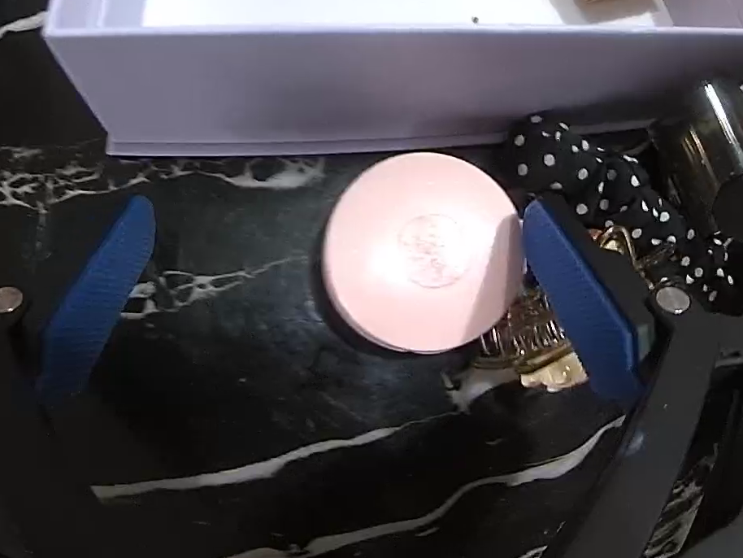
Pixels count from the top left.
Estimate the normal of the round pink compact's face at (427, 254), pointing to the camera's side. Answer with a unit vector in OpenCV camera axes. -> x=0.16, y=-0.09, z=-0.98
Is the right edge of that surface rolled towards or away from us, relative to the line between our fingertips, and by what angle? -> away from us by 4°
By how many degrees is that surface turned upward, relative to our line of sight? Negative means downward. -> 8
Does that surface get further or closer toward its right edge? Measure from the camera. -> further
